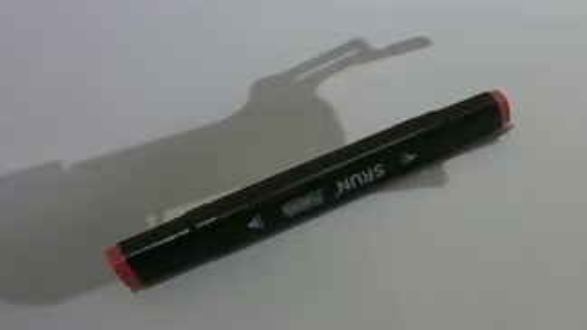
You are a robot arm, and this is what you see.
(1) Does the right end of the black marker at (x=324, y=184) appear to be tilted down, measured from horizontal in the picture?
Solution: No
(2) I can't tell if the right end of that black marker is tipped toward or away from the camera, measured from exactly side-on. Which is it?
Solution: Away from the camera
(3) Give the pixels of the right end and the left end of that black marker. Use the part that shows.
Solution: (x=509, y=105) and (x=116, y=273)
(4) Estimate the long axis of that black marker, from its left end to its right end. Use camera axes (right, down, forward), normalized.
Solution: (0.90, -0.41, 0.12)
